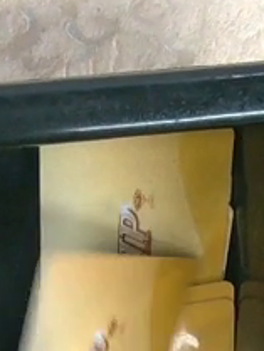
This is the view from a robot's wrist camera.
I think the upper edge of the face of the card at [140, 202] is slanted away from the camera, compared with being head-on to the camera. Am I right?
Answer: Nope.
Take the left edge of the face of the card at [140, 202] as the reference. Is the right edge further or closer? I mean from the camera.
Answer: Further.
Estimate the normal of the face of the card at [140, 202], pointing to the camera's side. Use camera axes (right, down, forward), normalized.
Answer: (0.25, 0.12, -0.96)
